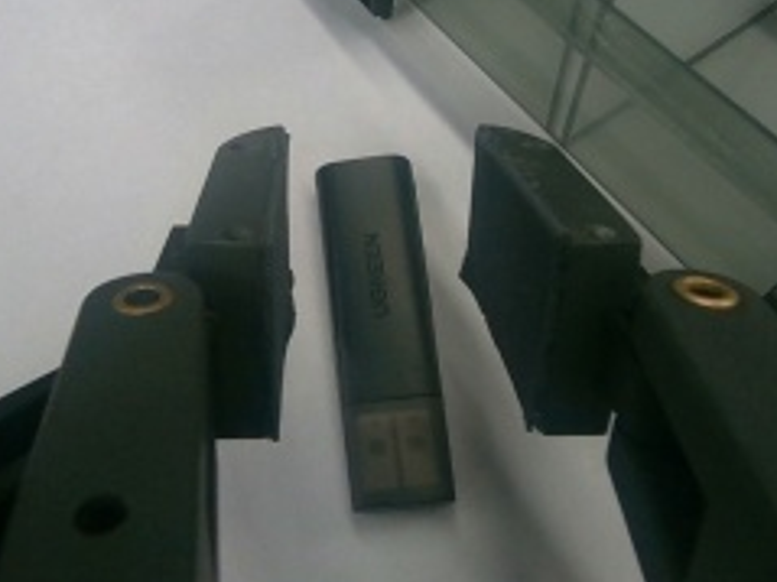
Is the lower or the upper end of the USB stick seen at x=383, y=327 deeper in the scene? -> The upper end.
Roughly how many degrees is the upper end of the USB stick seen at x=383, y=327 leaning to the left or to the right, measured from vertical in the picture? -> To the left by 8°.
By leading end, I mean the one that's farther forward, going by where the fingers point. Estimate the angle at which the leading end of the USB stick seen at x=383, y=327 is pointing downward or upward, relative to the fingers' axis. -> Upward by 44°.
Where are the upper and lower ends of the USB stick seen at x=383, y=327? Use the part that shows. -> x=358, y=158 and x=410, y=509
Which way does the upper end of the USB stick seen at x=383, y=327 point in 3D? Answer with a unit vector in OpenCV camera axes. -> (-0.14, -0.93, 0.34)
